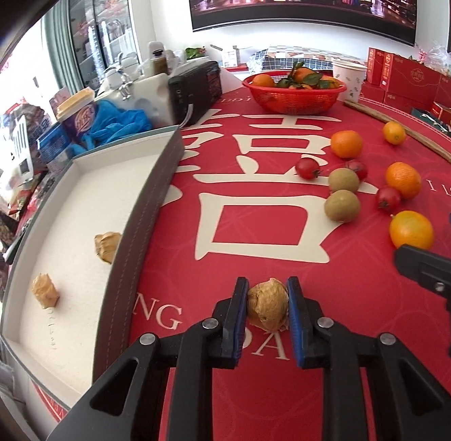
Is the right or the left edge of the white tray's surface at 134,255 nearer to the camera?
left
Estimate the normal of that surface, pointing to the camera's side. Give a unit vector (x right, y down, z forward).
[0.99, -0.02, -0.15]
